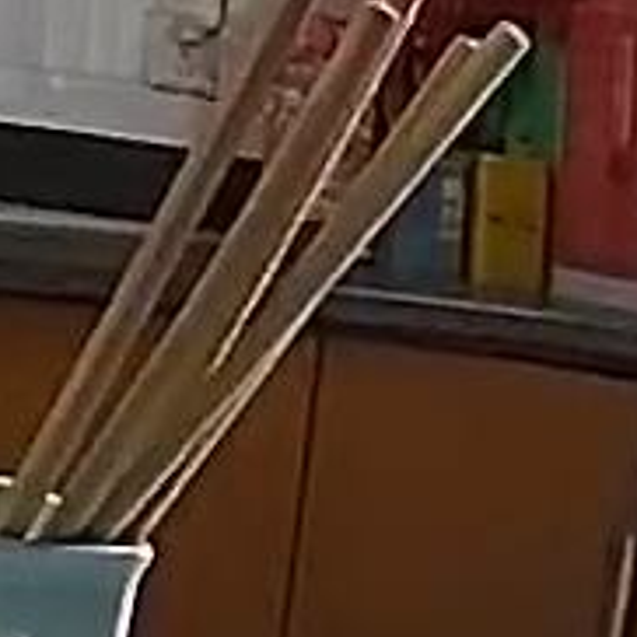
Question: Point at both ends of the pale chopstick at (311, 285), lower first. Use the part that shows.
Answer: (108, 548) and (504, 19)

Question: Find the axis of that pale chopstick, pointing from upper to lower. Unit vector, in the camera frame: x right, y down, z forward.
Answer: [-0.62, 0.77, 0.17]

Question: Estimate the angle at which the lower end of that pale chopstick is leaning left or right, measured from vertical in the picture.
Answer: Left by 37 degrees.

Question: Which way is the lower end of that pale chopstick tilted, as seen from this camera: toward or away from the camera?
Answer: Away from the camera.

